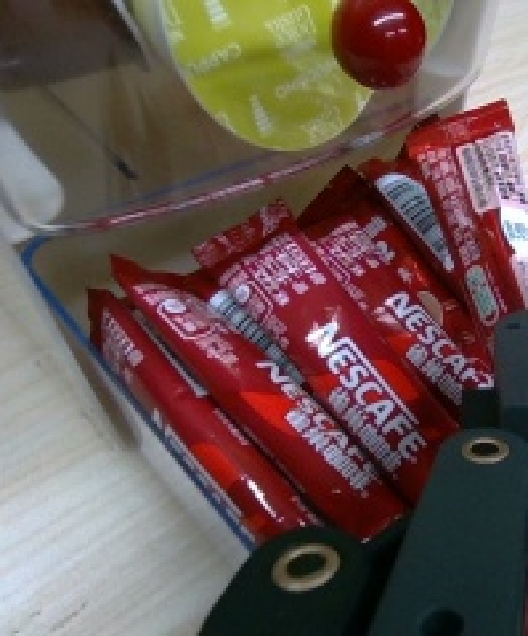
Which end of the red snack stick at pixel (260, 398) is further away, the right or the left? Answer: Left
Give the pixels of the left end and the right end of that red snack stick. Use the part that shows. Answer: (117, 255) and (390, 527)
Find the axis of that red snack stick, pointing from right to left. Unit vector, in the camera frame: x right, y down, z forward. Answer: [-0.65, -0.68, 0.36]
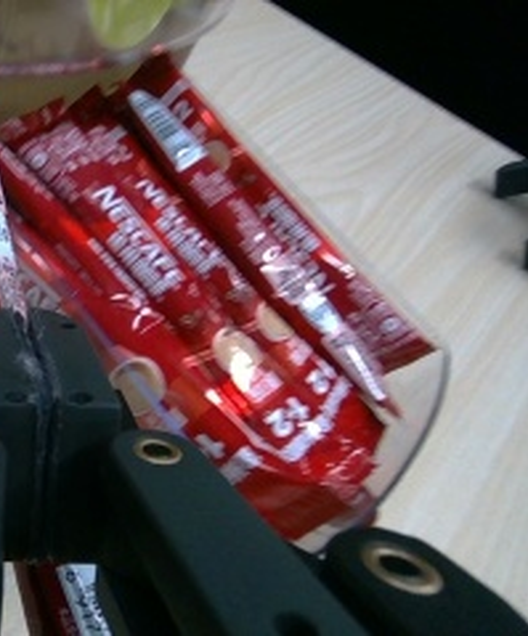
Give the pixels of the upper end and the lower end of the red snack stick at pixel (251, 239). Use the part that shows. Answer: (124, 87) and (392, 410)
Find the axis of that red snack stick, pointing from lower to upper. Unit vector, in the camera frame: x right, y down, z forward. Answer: [-0.58, -0.81, -0.09]
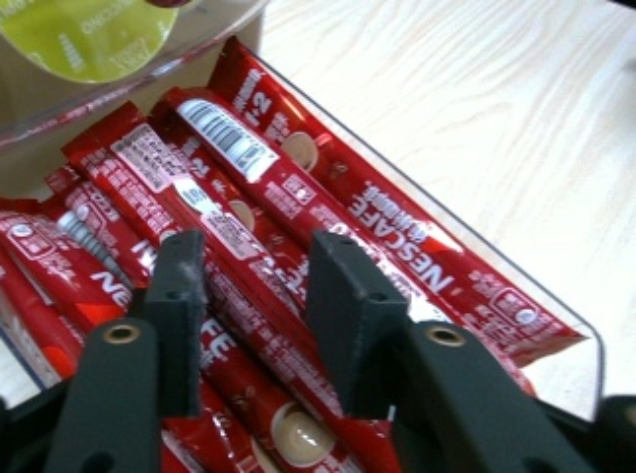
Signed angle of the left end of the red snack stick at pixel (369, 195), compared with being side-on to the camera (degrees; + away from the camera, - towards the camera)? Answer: 4
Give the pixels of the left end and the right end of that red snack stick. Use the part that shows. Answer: (216, 56) and (549, 361)
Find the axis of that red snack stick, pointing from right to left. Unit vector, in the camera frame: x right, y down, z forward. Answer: [-0.71, -0.71, 0.08]
